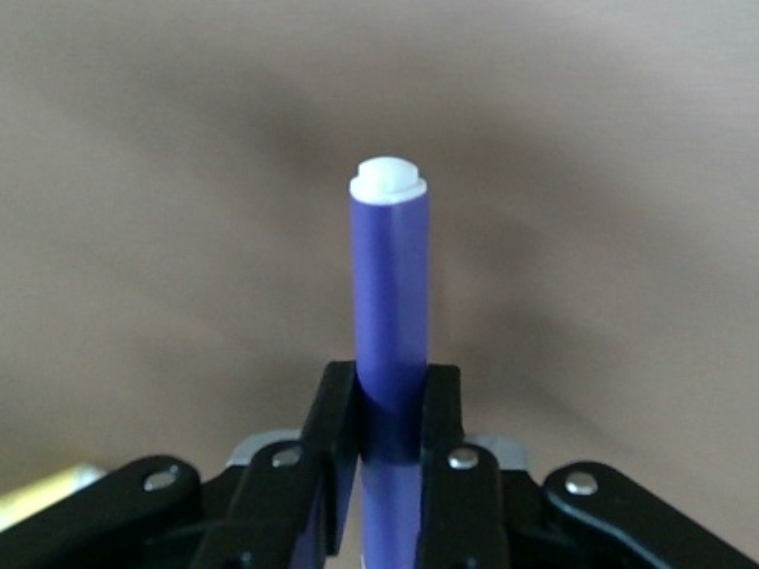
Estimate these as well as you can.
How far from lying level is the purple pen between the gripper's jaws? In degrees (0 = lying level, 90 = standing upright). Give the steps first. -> Ends: upper (388, 157); lower (392, 568)
Axis, lower to upper (right, down, forward): [-0.02, -0.87, -0.49]
Up: [-0.15, 0.42, -0.89]
Result: 4 deg
